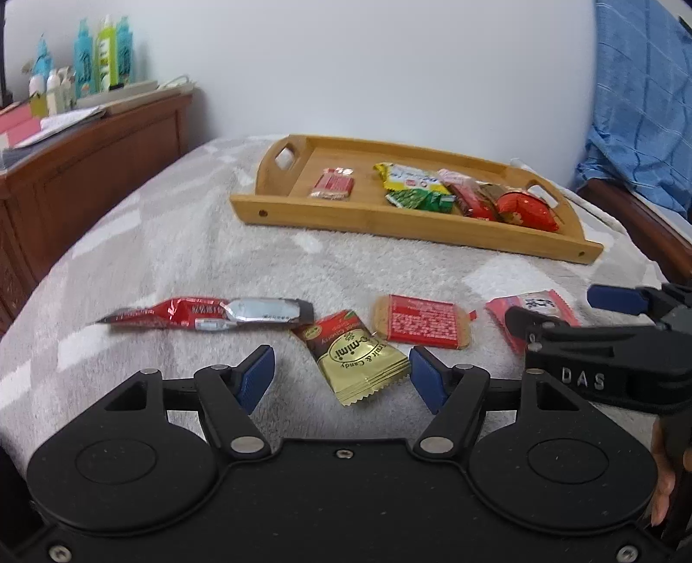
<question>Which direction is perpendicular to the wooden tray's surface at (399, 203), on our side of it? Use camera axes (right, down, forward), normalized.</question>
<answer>x=0.07, y=-0.82, z=-0.57</answer>
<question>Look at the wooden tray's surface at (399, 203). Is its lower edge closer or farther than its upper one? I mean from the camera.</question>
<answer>closer</answer>
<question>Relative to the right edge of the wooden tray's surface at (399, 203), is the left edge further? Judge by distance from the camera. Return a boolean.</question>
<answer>false</answer>
